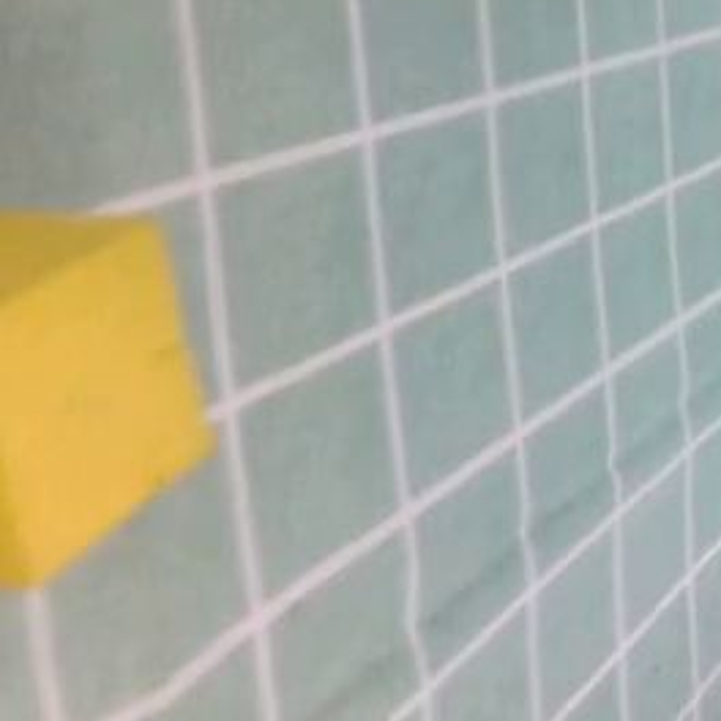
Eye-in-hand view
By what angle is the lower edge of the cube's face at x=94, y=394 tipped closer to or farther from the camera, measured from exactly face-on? Farther by 6°.
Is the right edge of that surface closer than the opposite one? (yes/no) No.
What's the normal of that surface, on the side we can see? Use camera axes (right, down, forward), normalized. [0.82, 0.06, -0.57]
